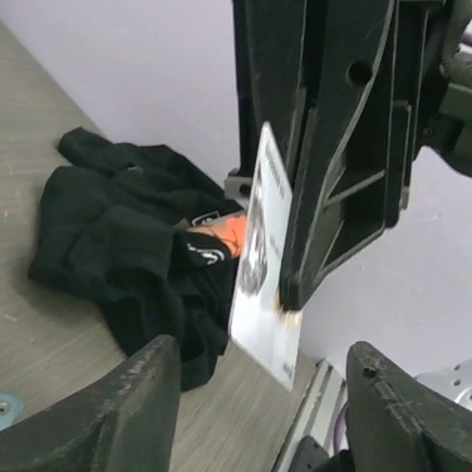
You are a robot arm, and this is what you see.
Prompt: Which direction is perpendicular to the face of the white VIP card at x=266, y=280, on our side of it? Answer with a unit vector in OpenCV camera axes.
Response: (0.92, 0.01, -0.38)

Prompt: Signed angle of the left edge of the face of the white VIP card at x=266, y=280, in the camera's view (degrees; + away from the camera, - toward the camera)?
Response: -71

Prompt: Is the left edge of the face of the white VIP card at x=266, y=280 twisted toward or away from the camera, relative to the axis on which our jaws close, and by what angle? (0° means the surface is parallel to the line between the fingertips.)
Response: 71° toward the camera

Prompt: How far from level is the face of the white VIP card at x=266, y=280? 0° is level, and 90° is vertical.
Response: 42°

